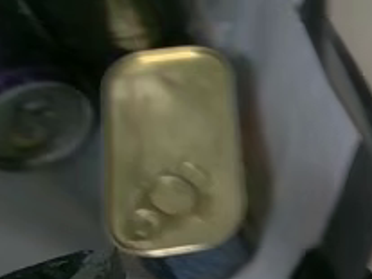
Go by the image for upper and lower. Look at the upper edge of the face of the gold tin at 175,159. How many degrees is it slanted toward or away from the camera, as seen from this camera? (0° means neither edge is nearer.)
29 degrees away from the camera
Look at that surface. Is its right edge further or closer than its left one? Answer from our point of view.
Closer
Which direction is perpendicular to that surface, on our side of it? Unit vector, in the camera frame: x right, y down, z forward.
(-0.20, -0.49, -0.85)
